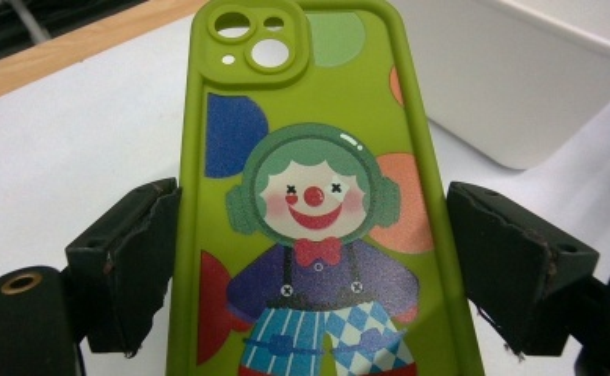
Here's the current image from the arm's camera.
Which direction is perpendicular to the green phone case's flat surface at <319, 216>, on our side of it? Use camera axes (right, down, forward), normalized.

[0.08, -0.35, -0.93]

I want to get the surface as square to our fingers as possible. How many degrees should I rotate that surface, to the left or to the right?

turn it 1° to the left

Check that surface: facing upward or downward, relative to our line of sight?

upward

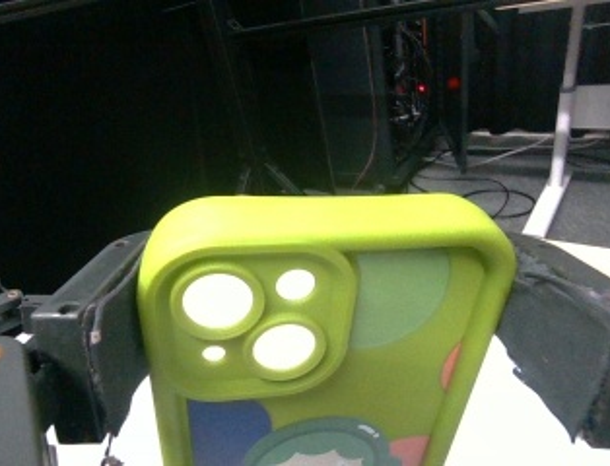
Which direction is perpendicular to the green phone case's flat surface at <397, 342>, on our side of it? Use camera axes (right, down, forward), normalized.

[0.17, 0.40, -0.90]

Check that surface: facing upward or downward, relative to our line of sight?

downward

